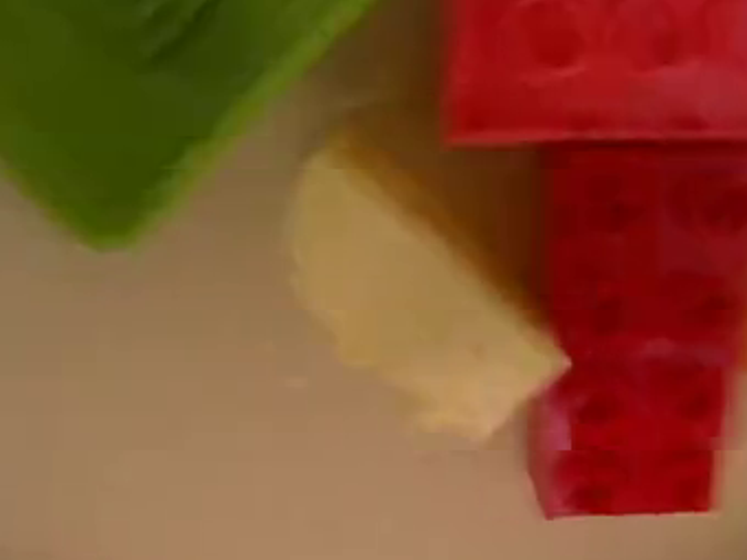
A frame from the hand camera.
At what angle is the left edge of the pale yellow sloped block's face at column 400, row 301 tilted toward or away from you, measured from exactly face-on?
Toward me by 2 degrees.

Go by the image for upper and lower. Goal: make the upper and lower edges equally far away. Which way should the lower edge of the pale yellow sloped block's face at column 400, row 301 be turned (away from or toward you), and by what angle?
Turn it toward me by 18 degrees.

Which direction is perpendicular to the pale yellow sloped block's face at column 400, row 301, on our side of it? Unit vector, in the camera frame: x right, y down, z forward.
(0.00, 0.29, -0.96)

